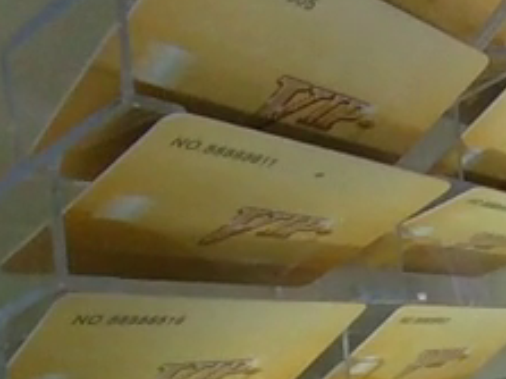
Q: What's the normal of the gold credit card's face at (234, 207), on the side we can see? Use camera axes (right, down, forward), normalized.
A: x=0.32, y=0.84, z=-0.44
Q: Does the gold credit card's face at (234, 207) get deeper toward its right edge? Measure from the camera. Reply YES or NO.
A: YES
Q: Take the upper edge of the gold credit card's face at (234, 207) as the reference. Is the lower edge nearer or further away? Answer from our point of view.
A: further away
